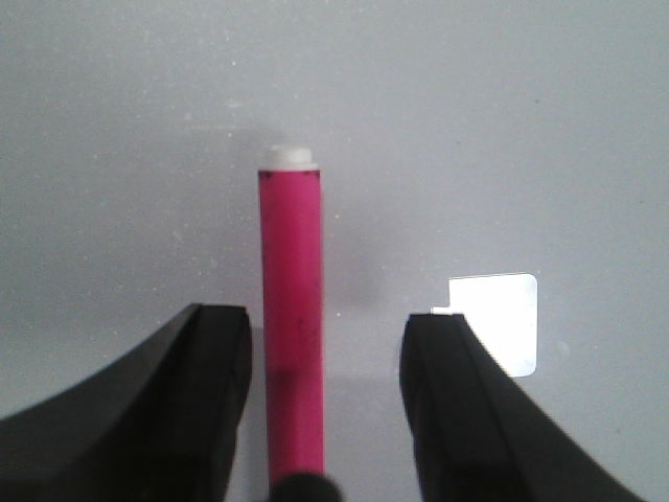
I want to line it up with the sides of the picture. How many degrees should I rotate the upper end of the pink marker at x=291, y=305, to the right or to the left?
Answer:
turn it 1 degree right
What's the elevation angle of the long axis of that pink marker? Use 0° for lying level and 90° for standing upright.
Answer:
1 degree
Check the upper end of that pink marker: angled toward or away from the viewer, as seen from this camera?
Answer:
toward
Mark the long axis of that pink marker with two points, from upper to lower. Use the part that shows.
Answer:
x=289, y=146 and x=293, y=482
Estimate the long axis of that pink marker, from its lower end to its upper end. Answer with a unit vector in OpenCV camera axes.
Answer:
x=0.00, y=-0.98, z=-0.20
